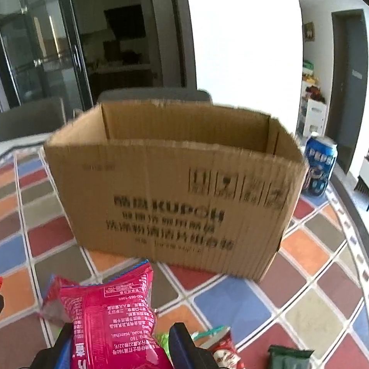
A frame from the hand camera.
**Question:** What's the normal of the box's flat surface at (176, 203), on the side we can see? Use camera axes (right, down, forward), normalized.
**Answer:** (-0.17, 0.55, -0.82)

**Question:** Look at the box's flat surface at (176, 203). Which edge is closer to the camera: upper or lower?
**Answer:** upper

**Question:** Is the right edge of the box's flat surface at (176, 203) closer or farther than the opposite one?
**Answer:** closer

